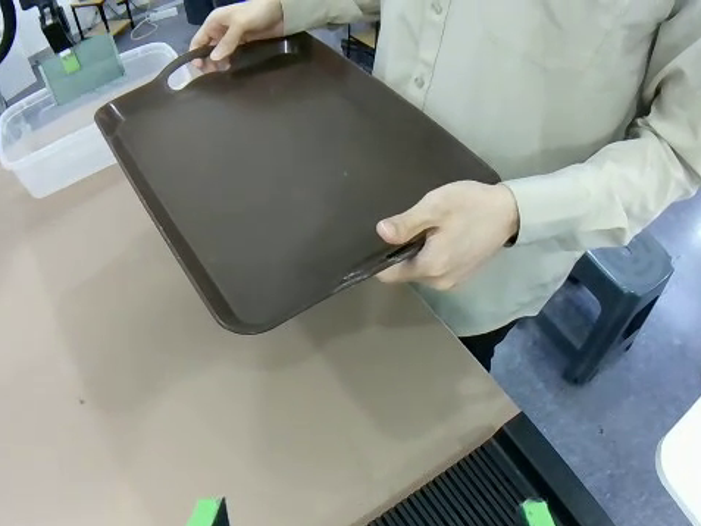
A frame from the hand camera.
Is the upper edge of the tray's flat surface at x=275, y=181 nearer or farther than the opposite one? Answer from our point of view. farther
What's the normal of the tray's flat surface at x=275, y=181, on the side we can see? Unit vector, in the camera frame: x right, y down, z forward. (0.02, -0.62, -0.79)
